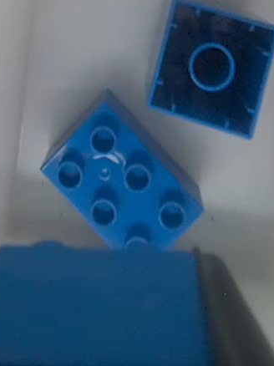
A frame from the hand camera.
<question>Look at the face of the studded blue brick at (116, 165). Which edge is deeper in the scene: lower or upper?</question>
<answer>The lower edge.</answer>
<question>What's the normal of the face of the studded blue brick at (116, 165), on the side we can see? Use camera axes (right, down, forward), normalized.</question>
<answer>(-0.01, 0.35, -0.94)</answer>
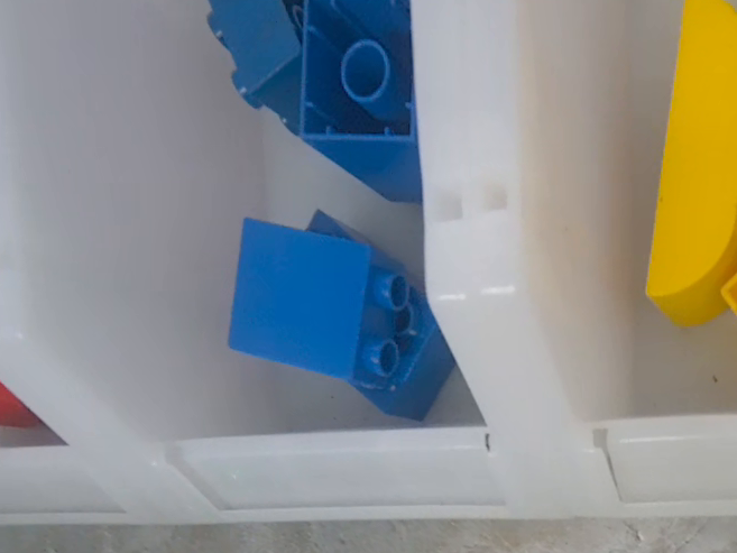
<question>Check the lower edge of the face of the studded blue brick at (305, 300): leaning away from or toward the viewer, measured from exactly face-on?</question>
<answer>Toward.</answer>
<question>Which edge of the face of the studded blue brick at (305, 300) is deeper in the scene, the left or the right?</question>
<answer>The left edge.</answer>
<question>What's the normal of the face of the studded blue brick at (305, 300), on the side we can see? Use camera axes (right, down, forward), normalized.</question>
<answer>(-0.52, -0.23, -0.82)</answer>
